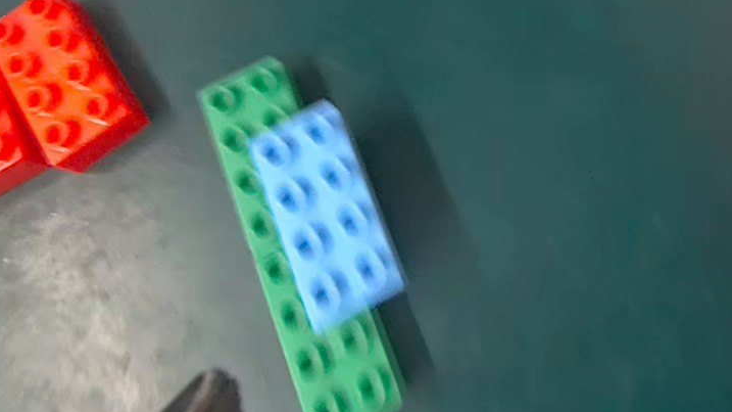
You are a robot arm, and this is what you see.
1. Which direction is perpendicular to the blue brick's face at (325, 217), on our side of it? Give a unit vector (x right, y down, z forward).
[-0.14, -0.14, -0.98]
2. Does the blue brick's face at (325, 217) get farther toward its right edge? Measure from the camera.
no
